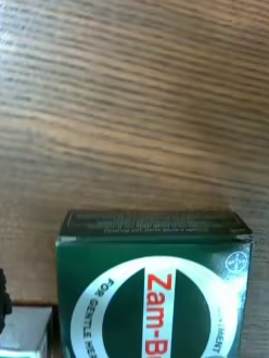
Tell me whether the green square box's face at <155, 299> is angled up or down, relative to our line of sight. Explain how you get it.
Normal (right, down, forward): x=-0.01, y=0.28, z=-0.96
Result: Down.
